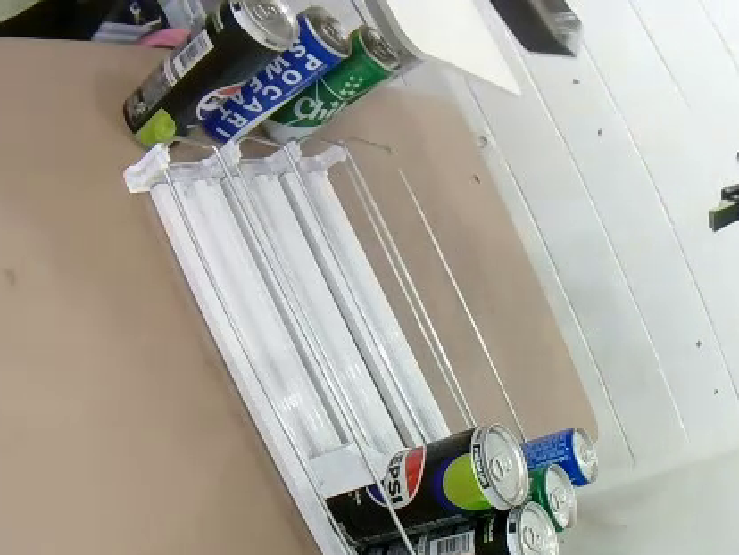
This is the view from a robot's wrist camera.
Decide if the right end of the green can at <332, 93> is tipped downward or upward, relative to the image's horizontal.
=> Up
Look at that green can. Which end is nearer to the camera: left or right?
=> Right
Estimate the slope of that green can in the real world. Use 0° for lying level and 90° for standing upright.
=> 86 degrees
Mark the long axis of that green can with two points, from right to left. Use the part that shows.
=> <391, 46> and <275, 142>
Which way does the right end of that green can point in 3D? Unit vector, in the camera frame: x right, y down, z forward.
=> (0.70, -0.44, -0.56)
